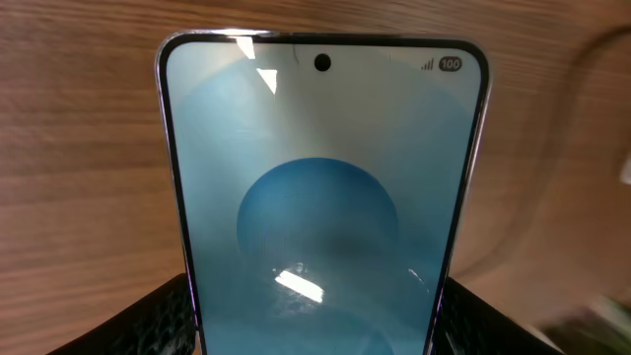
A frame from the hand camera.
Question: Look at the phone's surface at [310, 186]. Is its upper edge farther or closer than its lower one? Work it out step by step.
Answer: Normal (right, down, forward): x=0.00, y=0.34, z=-0.94
Result: Closer

